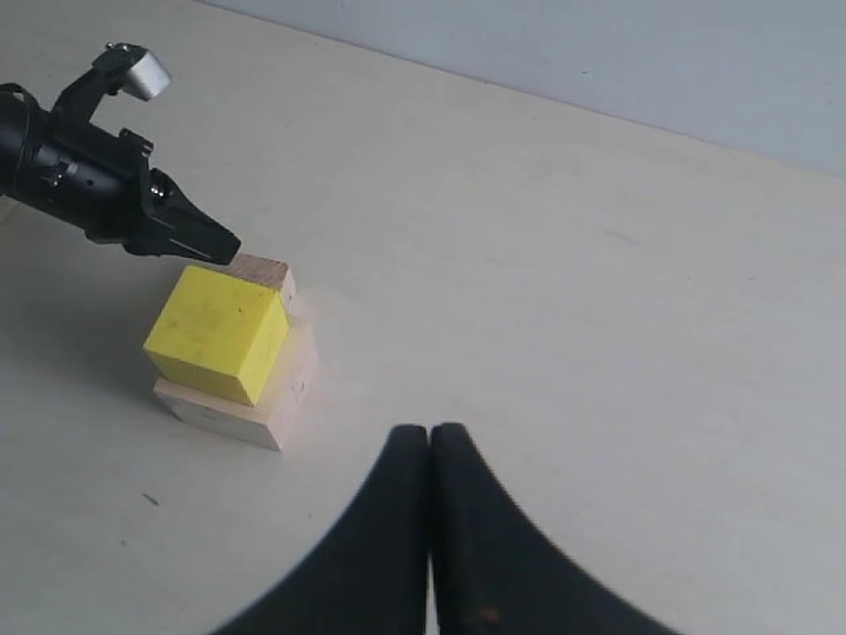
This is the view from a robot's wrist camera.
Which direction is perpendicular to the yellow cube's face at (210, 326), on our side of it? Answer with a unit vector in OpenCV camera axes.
[0.06, -0.41, -0.91]
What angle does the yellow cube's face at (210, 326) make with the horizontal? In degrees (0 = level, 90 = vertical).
2°
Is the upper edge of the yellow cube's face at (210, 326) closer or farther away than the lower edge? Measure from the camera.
farther away
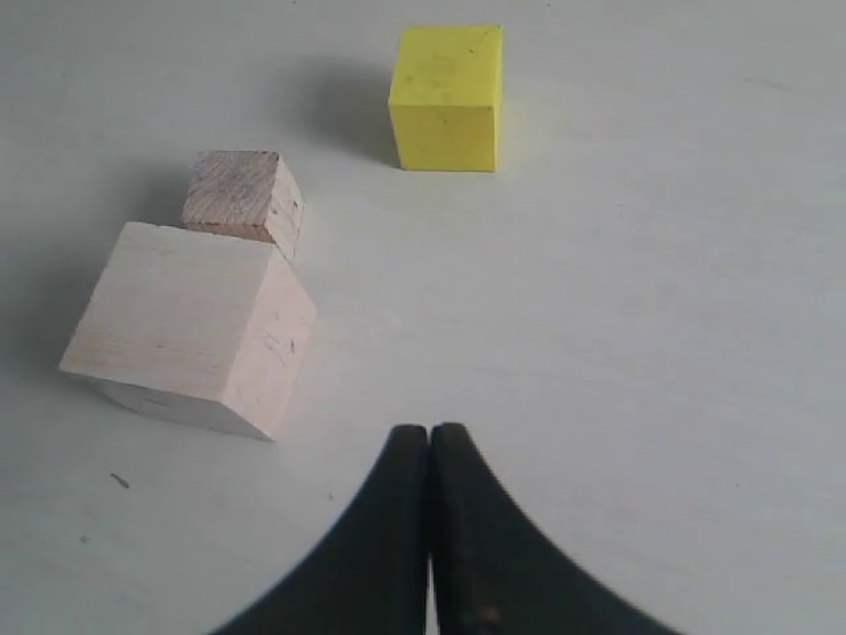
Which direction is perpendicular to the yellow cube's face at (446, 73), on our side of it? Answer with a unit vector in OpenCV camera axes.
[-0.11, -0.38, -0.92]
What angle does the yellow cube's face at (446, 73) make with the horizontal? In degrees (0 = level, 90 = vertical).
2°
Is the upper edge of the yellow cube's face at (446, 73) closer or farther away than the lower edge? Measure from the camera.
farther away
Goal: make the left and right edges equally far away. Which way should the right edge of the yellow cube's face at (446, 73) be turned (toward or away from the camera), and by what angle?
turn it 7° away from the camera
